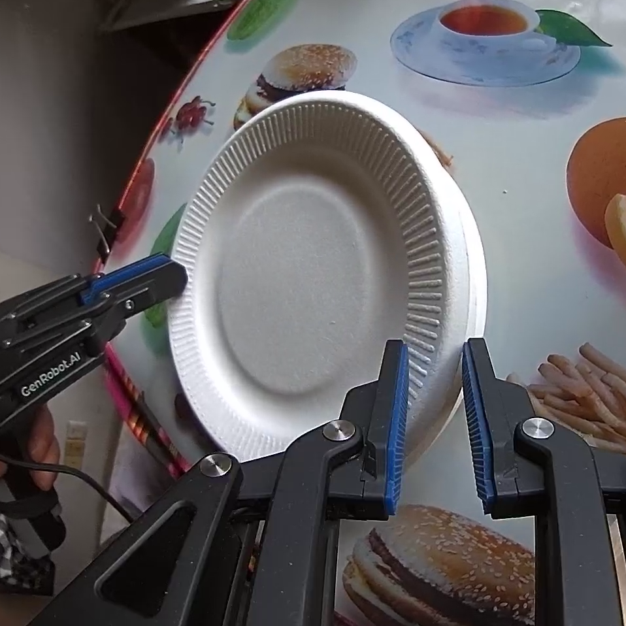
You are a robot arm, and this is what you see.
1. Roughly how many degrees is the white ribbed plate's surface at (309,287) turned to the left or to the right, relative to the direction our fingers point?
25° left.
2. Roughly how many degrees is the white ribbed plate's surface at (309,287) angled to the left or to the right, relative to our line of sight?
40° left.
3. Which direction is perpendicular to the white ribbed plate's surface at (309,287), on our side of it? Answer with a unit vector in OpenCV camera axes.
x=-0.63, y=-0.02, z=-0.77
